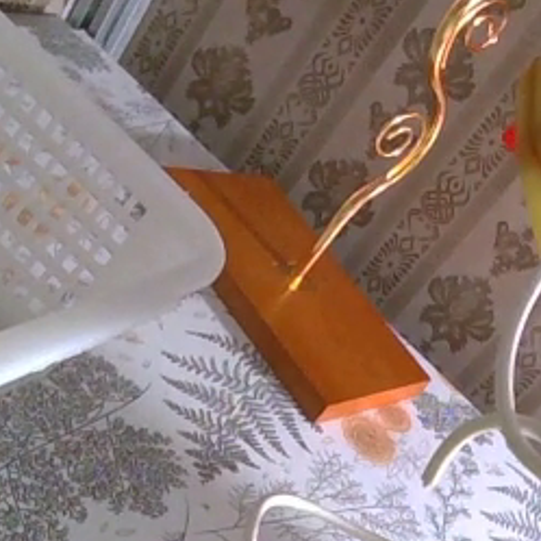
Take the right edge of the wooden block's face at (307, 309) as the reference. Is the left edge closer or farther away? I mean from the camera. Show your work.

Normal (right, down, forward): x=0.51, y=-0.70, z=-0.50
Result: Closer

